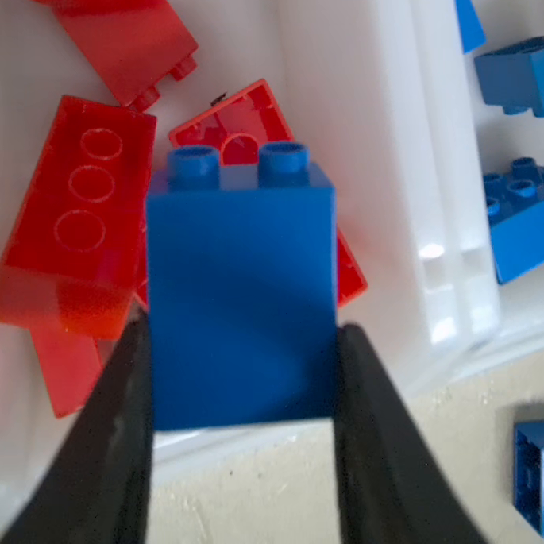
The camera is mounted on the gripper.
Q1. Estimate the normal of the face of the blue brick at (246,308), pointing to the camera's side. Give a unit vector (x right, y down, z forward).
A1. [0.06, 0.40, -0.91]

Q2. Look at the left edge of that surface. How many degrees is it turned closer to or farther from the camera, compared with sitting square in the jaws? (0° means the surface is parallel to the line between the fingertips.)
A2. 1 deg closer.

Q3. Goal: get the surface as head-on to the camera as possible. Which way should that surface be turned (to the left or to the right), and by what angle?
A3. Turn it 1 deg left.

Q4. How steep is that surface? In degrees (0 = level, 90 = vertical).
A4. 12 deg.

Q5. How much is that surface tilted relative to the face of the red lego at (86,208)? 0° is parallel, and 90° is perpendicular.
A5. 62 deg.

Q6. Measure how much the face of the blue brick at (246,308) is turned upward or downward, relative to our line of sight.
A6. 27 deg down.

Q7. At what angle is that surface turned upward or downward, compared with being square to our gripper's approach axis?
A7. 24 deg up.

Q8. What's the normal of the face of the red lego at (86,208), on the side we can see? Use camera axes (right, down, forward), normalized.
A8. [0.28, -0.59, -0.75]

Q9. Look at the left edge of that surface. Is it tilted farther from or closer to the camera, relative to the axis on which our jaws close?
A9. Closer.

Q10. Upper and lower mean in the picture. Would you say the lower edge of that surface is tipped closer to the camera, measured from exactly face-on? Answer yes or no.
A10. Yes.

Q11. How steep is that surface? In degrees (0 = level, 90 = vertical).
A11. 54 deg.

